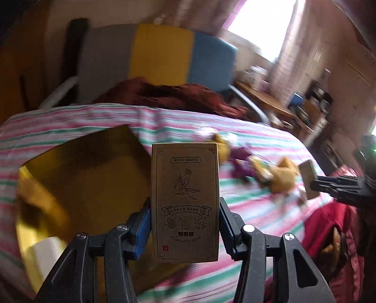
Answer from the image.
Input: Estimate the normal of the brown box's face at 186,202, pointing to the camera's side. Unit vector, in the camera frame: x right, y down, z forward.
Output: x=-0.03, y=-0.34, z=-0.94
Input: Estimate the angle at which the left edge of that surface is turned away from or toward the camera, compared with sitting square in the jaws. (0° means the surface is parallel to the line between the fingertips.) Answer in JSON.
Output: {"direction": "away", "degrees": 4}
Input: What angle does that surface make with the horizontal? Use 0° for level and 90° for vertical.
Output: 32 deg
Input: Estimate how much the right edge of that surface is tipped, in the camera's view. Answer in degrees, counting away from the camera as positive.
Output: -3
